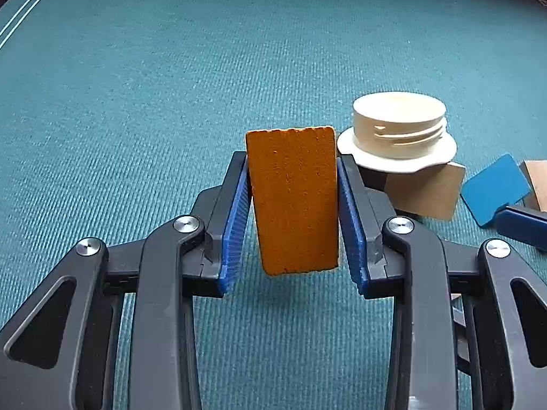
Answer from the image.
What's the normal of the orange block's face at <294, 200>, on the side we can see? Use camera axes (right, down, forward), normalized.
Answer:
[-0.01, 0.38, -0.93]
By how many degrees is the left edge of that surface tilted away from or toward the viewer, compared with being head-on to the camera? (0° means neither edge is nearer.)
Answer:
Toward the viewer by 4°.
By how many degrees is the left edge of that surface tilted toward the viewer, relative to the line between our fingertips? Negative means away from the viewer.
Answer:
2
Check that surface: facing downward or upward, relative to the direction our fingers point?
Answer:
Upward.
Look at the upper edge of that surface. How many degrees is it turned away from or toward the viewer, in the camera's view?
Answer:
Toward the viewer by 21°.
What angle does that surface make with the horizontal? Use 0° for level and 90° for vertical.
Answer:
42°.
